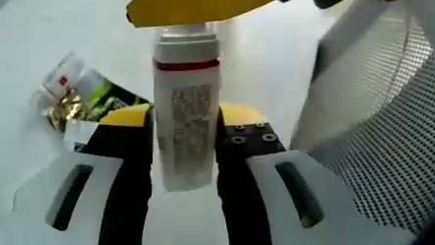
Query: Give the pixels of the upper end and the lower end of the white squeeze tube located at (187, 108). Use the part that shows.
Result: (185, 24) and (187, 191)
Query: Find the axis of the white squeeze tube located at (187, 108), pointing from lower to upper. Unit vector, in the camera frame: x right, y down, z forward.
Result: x=0.04, y=-0.82, z=-0.57
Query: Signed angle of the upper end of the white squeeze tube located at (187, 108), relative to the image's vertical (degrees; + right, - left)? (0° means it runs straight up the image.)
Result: -1
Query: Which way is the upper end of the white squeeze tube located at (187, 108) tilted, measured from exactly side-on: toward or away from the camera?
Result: toward the camera
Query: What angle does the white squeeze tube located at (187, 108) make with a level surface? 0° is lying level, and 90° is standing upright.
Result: 55°
